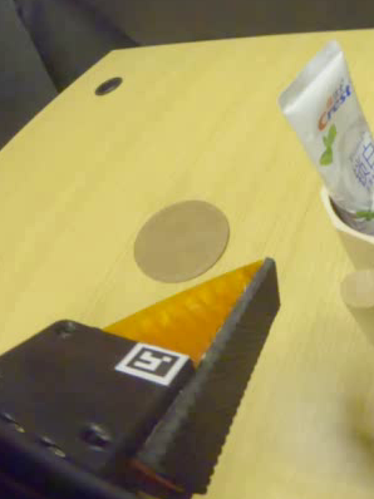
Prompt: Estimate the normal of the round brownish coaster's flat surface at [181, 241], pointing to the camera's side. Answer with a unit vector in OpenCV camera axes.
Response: (-0.48, -0.49, -0.73)

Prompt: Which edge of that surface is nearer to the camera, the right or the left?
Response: the right edge

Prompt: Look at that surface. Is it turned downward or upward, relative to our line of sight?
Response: upward

